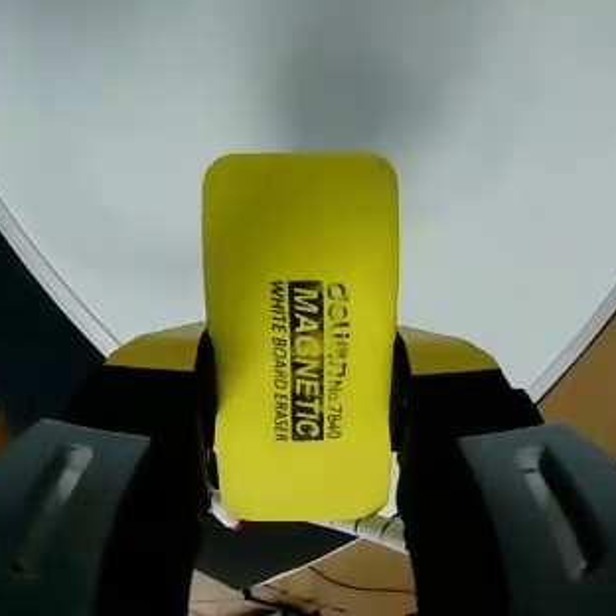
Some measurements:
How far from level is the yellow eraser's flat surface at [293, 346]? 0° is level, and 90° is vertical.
8 deg.
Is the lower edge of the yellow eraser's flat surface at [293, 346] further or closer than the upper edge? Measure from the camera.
Further.
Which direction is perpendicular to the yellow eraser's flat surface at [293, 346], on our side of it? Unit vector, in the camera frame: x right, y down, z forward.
[0.02, 0.21, -0.98]
